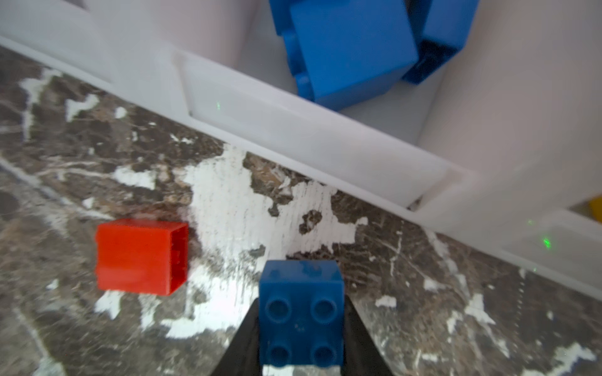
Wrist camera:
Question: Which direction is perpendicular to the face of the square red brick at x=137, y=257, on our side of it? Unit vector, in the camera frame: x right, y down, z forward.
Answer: (-0.04, 0.05, -1.00)

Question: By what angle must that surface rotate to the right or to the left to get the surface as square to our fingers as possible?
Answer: Turn it 4° right

